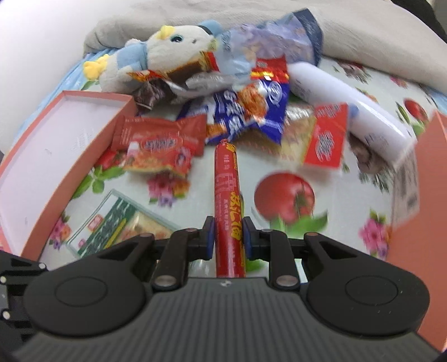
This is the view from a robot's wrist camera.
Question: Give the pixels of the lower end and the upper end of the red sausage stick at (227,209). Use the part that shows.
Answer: (231,277) and (224,140)

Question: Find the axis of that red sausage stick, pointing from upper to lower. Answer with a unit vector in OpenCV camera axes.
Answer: (0.03, 0.78, -0.62)

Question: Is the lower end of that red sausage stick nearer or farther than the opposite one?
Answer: nearer

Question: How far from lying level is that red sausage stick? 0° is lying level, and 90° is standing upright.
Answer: 8 deg

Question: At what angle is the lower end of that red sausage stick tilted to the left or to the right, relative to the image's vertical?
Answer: to the right by 3 deg

